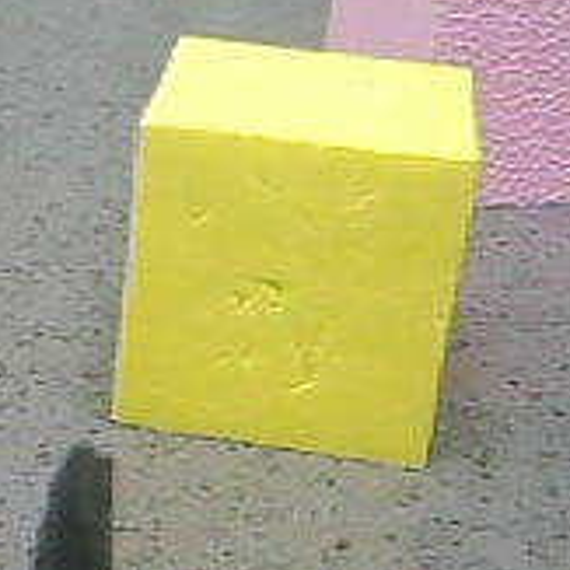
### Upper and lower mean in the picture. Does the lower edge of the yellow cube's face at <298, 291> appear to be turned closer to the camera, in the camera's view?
no

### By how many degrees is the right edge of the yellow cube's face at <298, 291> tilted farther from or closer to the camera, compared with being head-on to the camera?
4 degrees closer

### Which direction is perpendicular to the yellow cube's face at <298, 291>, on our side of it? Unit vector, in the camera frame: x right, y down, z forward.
x=-0.08, y=0.38, z=-0.92

